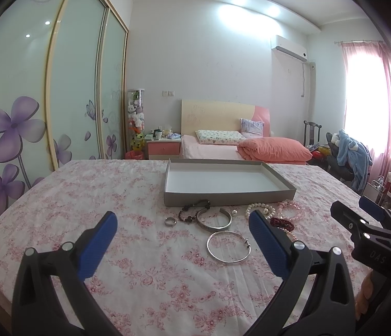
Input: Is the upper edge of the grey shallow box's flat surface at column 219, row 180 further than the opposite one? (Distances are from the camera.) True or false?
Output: true
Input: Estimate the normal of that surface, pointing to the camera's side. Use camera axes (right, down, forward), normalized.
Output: x=0.06, y=-0.91, z=-0.41
